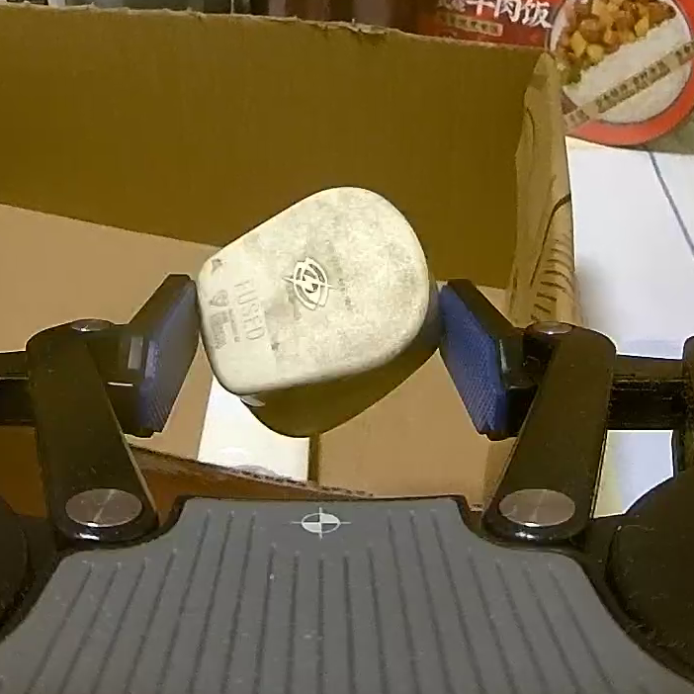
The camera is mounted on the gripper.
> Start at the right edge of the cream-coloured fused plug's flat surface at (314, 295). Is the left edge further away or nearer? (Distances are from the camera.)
Further away
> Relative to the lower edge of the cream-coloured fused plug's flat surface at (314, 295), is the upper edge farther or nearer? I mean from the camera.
Farther
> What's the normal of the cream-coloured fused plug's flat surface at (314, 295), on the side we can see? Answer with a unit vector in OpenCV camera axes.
[-0.32, -0.29, -0.90]
